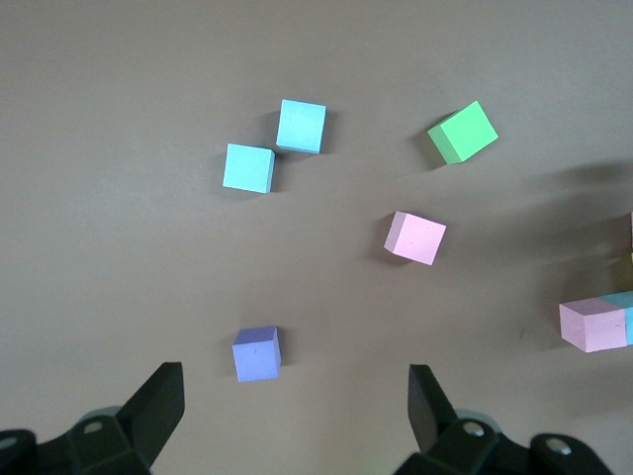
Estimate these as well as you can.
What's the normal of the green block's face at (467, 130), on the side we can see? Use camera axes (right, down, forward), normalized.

[0.00, 0.13, -0.99]

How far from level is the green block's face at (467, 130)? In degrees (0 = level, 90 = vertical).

1 deg

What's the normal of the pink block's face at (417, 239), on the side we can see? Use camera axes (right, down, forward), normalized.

[0.01, 0.12, -0.99]

